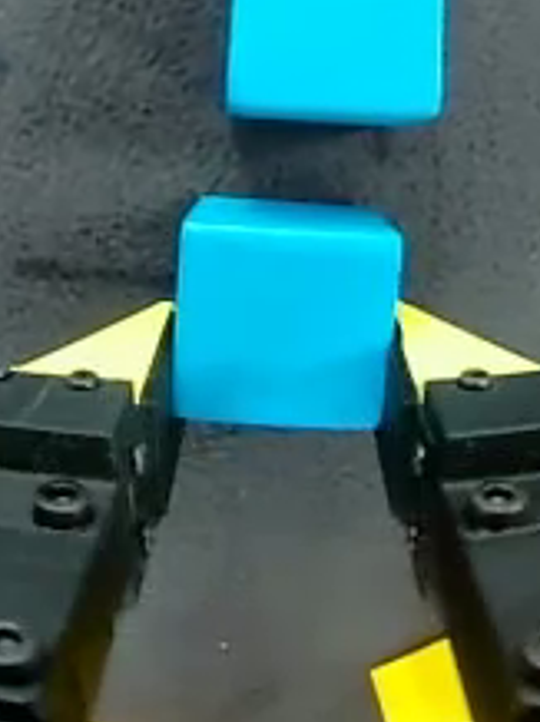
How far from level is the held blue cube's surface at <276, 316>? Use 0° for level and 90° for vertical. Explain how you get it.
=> Normal (right, down, forward): [0.01, 0.37, -0.93]
Up: [0.05, 0.29, -0.95]
Result: 6 deg
